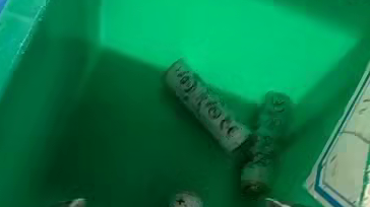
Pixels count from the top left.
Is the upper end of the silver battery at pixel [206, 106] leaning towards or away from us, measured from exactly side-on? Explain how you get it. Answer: Ends: upper [171, 66]; lower [241, 146]
Axis, lower to upper (right, down, forward): x=-0.64, y=-0.73, z=0.23
Result: Away from us.
